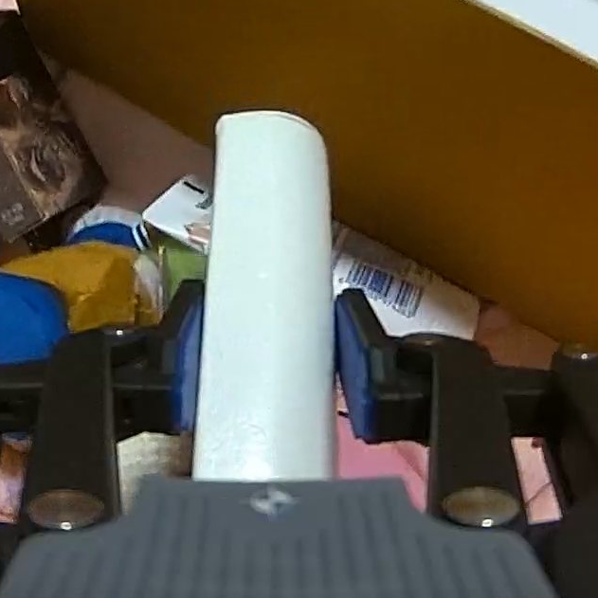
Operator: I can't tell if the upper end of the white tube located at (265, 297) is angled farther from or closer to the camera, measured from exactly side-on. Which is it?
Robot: Farther
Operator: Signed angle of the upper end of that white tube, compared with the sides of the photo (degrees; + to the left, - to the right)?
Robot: -2
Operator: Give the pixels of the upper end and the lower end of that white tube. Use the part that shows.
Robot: (271, 112) and (260, 481)
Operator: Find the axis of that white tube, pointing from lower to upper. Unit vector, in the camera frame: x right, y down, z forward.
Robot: (0.01, -0.93, 0.38)
